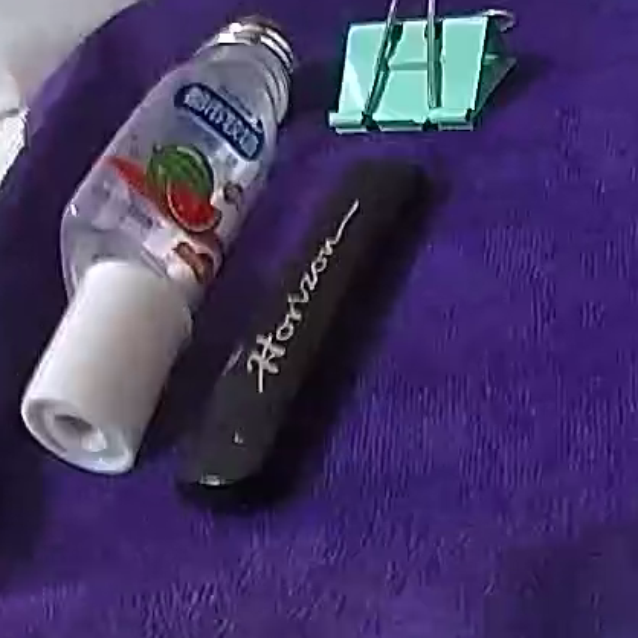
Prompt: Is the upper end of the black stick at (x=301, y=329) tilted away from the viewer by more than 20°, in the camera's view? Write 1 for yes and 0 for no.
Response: 1

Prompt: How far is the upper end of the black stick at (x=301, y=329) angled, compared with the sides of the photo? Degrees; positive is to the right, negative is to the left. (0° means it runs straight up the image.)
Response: 29

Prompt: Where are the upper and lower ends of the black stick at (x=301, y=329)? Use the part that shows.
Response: (x=406, y=160) and (x=215, y=509)

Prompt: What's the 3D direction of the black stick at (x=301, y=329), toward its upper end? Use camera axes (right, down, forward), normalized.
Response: [0.43, -0.75, 0.51]

